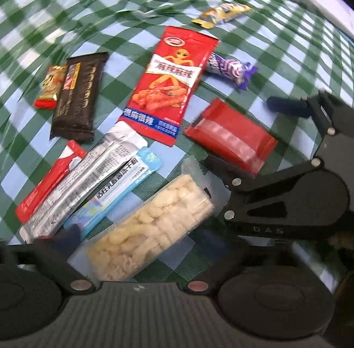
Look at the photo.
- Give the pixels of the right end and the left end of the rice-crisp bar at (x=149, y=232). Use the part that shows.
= (x=201, y=188) and (x=94, y=274)
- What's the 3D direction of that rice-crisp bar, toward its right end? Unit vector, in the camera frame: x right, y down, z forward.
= x=0.75, y=-0.62, z=0.22
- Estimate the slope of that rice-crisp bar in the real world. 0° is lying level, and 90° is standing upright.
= 1 degree
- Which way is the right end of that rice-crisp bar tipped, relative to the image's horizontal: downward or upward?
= Up
